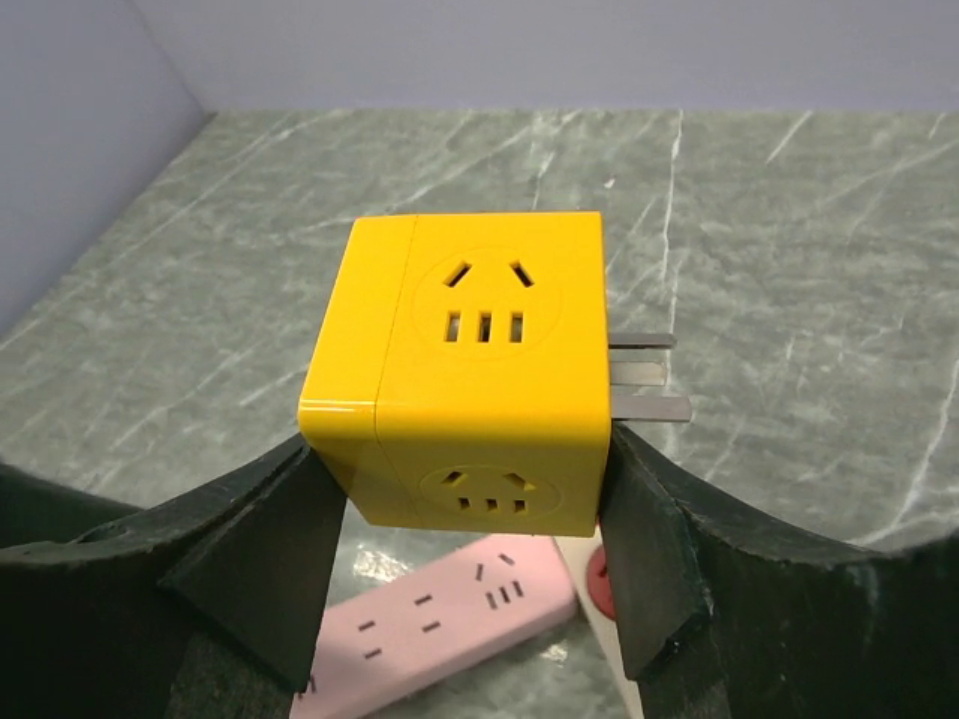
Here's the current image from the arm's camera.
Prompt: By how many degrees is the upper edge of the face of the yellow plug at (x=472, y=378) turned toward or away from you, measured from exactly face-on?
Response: Away from me by 32°

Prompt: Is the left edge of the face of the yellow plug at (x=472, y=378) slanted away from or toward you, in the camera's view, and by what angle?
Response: Away from me by 6°

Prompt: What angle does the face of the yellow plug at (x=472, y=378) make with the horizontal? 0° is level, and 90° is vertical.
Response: 12°

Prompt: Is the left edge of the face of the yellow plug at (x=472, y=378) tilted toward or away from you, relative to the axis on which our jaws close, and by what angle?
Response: Away from me by 3°

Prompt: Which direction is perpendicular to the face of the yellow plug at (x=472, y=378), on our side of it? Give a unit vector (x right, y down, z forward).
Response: (-0.08, -0.55, -0.83)

